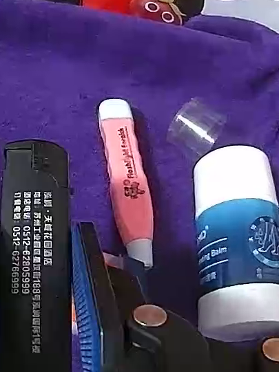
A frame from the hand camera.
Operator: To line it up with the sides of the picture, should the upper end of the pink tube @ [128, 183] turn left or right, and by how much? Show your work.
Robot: Ends: upper [111, 99]; lower [143, 268]
Result: Turn it 11° right.
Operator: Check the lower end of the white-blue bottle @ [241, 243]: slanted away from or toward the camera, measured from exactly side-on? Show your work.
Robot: Ends: lower [243, 340]; upper [232, 146]
Axis, upper to lower (right, down, forward): [-0.03, 0.86, -0.51]
Result: Toward the camera.
